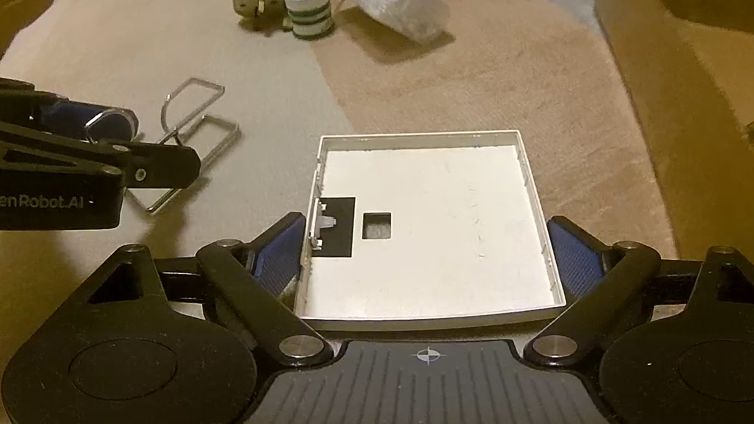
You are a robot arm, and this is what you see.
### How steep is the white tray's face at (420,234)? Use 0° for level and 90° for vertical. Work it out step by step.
Normal (right, down, forward): (-0.10, -0.59, -0.80)
Up: (-0.08, -0.60, -0.80)
Result: 1 degree

